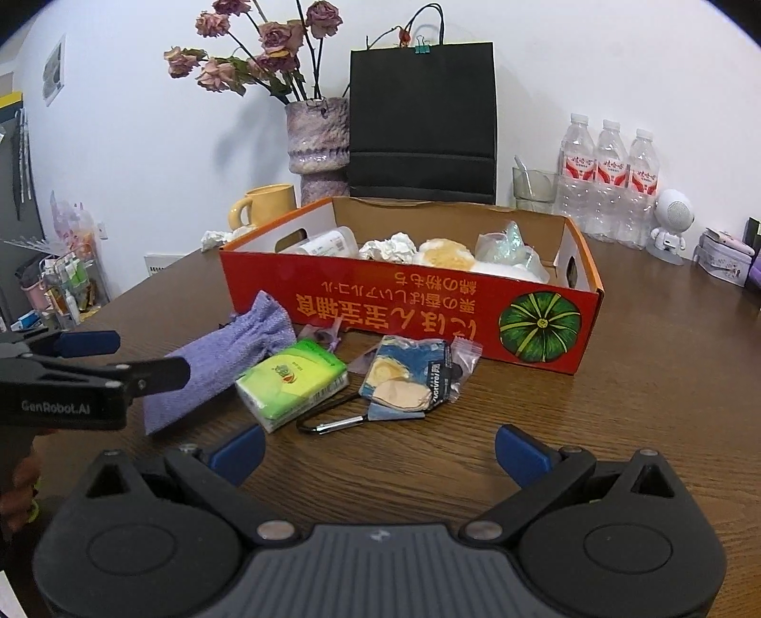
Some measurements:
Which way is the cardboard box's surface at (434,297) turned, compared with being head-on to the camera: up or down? down
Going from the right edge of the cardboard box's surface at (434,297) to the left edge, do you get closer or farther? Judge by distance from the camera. farther
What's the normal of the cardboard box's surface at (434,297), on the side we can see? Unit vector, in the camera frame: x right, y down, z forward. x=-0.37, y=0.50, z=-0.79
